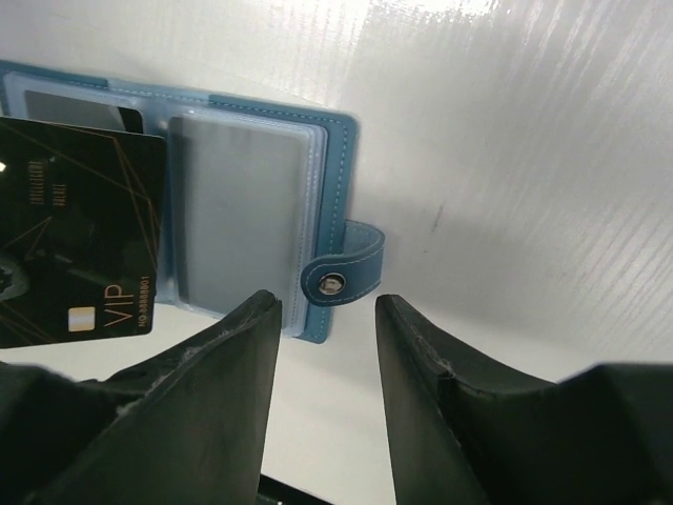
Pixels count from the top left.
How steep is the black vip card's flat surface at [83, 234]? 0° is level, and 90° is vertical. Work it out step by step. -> Normal (right, down, forward): [0.58, 0.36, -0.73]
Up: [-0.16, 0.44, -0.88]
Result: 45°.
